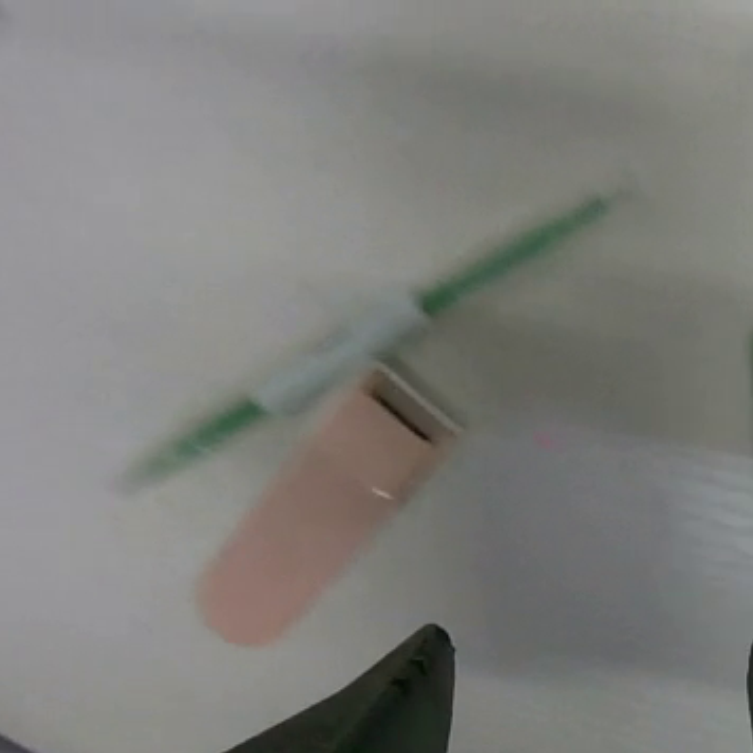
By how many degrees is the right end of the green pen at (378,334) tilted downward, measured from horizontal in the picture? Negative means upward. -31
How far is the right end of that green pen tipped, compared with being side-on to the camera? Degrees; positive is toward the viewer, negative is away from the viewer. 31
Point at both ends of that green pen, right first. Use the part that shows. (616,194) and (124,486)
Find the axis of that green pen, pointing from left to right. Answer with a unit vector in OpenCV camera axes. x=0.75, y=-0.45, z=-0.49
